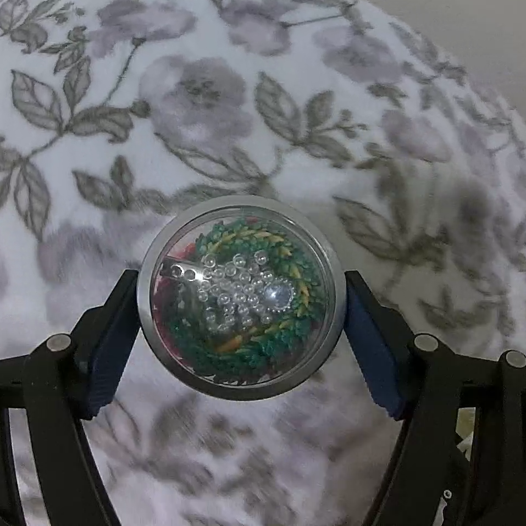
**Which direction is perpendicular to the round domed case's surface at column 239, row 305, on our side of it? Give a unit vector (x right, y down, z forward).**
(0.19, -0.12, -0.97)

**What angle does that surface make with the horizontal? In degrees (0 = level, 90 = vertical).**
6°

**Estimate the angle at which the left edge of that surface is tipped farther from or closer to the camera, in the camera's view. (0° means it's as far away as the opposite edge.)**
7° closer

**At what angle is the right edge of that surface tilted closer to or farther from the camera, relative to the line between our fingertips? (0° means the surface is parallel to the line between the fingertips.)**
6° farther

